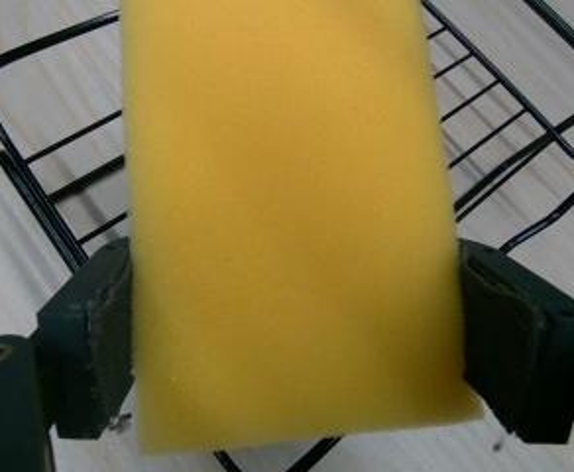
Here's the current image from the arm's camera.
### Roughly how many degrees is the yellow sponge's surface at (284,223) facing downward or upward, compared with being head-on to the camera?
up by 7°

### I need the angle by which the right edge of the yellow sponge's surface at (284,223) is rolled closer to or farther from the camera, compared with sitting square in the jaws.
0°

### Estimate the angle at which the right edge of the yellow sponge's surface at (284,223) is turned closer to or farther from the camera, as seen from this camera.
farther by 4°

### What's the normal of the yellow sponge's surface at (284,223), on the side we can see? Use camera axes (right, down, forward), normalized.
[0.08, -0.09, -0.99]

